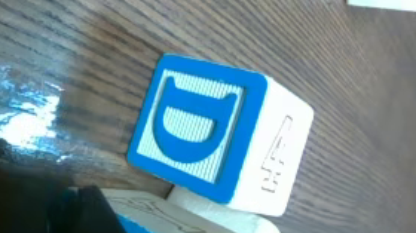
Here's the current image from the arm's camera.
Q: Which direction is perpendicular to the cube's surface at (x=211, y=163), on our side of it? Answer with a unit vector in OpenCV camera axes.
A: x=-0.46, y=-0.20, z=-0.86
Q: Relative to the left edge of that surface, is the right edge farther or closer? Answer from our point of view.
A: Closer
